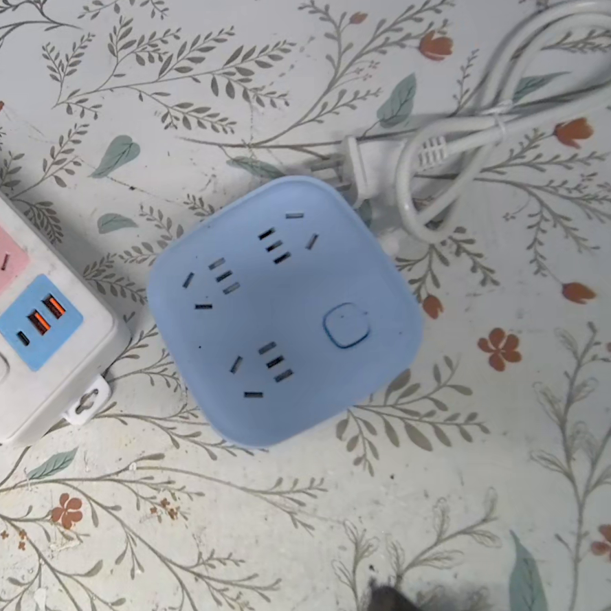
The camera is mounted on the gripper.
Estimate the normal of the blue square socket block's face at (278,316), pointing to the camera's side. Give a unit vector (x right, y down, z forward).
x=0.12, y=-0.30, z=-0.95
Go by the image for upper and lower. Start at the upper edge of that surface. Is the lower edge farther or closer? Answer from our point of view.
Closer.
